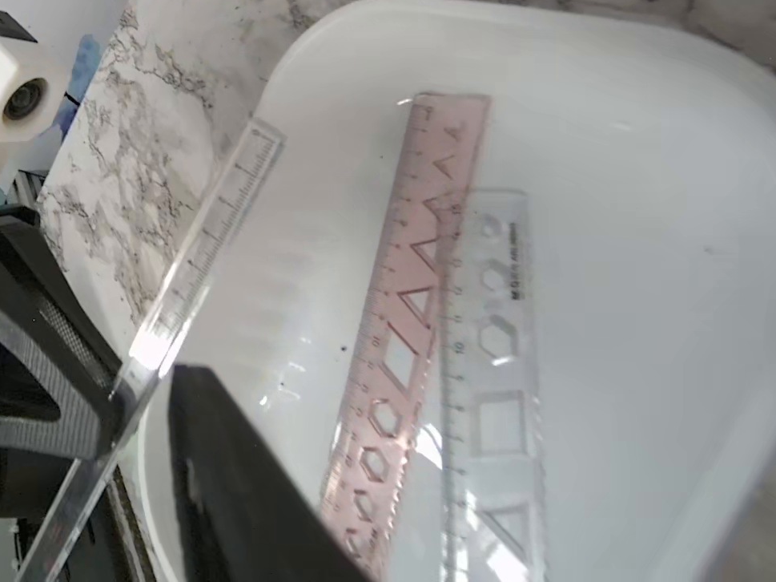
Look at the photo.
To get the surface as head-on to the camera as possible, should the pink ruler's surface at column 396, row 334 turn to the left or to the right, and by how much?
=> turn it 32° to the right
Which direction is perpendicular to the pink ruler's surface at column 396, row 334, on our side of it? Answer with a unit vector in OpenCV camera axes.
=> x=-0.54, y=-0.08, z=-0.84
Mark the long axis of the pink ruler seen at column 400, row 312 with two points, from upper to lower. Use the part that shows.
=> column 449, row 91 and column 345, row 560
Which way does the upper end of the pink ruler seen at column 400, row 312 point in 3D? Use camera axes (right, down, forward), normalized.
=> x=0.28, y=-0.96, z=-0.08
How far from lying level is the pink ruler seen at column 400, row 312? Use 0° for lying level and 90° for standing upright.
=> 1°
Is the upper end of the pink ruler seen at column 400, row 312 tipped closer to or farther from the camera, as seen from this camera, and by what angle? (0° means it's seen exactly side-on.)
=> 7° closer to the camera
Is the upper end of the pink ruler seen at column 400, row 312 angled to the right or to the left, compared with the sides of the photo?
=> to the right
